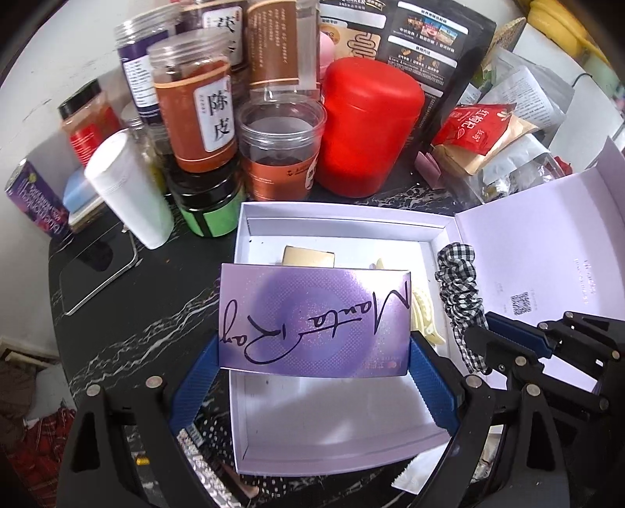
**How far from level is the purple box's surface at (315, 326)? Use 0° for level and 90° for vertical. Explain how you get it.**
Normal (right, down, forward): [0.00, -0.22, -0.98]
Up: [0.11, -0.42, -0.90]
Result: 14 deg

